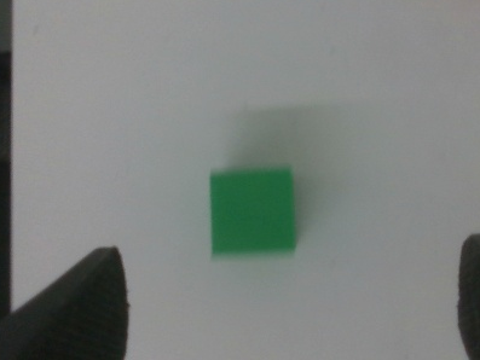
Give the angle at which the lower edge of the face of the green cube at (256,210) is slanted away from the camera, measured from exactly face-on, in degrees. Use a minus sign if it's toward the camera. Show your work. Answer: Normal (right, down, forward): x=-0.12, y=-0.06, z=-0.99
Result: 0
